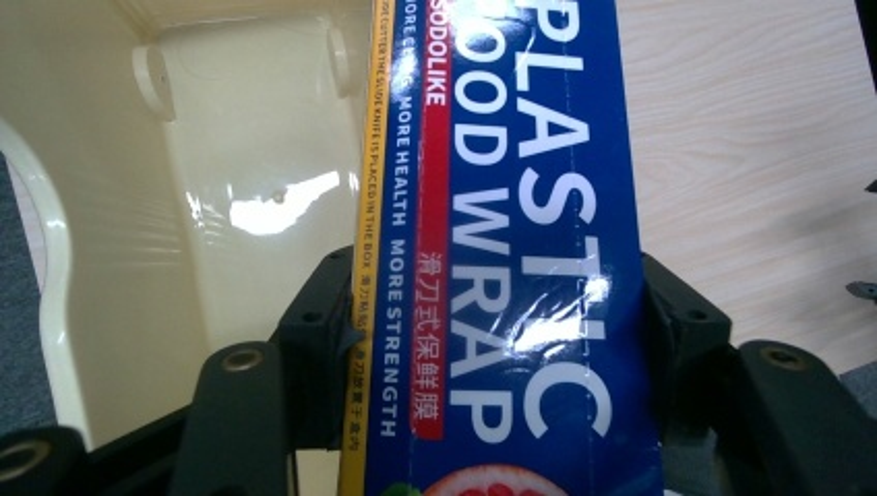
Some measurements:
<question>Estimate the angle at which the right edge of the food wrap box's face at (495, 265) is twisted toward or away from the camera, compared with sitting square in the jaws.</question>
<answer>Away from the camera by 3°.</answer>
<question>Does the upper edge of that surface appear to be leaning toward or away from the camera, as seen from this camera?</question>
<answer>Away from the camera.</answer>
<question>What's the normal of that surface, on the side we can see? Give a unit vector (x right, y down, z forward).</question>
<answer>(0.04, -0.28, -0.96)</answer>
